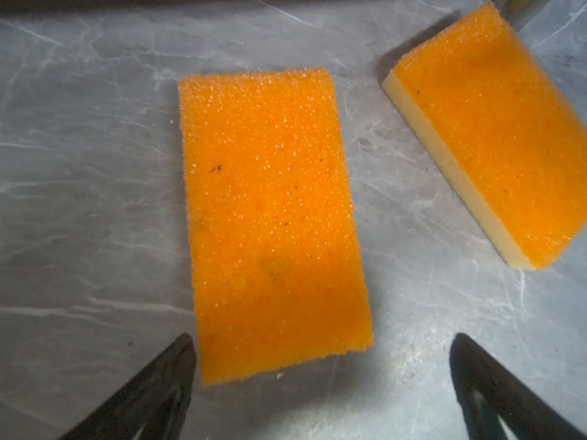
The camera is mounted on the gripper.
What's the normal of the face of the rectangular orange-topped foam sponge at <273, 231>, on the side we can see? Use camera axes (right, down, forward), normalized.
[0.02, -0.10, -0.99]
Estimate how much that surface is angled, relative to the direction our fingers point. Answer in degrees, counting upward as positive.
36
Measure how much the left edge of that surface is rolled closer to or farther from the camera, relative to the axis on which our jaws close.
7 deg closer
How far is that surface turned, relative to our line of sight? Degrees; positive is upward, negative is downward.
3
